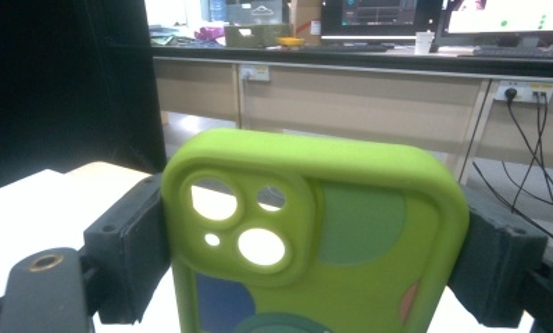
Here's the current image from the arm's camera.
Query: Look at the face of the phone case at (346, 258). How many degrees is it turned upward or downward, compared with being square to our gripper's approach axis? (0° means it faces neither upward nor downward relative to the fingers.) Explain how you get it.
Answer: Normal (right, down, forward): [-0.12, 0.33, -0.94]
Fingers: [-0.04, -0.31, 0.95]
Result: Down by 1 deg.
